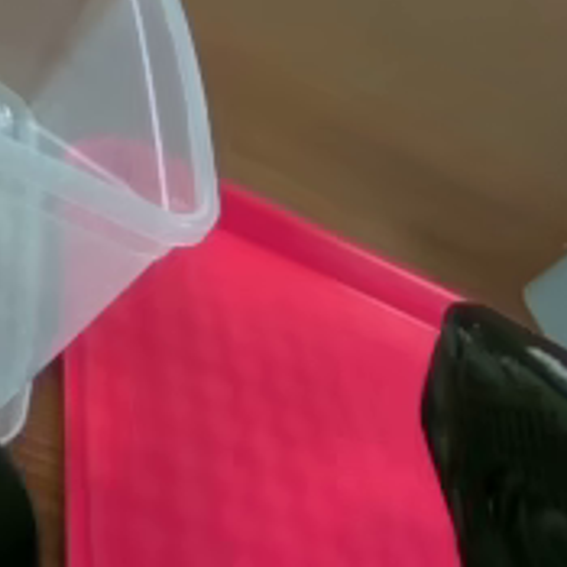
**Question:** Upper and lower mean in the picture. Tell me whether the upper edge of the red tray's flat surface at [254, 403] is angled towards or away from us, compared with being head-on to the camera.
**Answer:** away

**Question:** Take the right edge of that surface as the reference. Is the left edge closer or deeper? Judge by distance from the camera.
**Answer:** closer

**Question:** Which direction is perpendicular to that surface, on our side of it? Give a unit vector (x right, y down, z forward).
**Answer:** [0.59, -0.65, -0.48]

